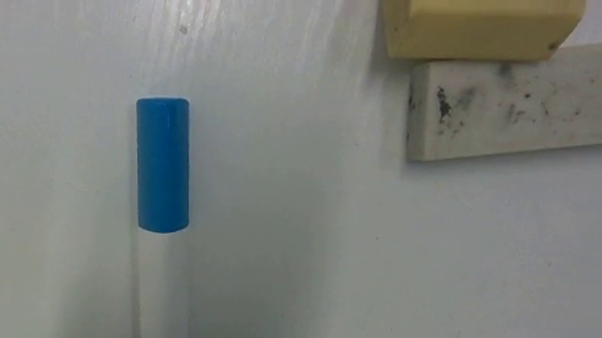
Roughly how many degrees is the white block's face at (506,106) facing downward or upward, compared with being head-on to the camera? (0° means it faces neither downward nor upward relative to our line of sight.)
down by 6 degrees
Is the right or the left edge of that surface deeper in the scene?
right
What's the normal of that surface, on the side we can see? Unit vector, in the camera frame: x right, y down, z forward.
[0.17, 0.17, -0.97]
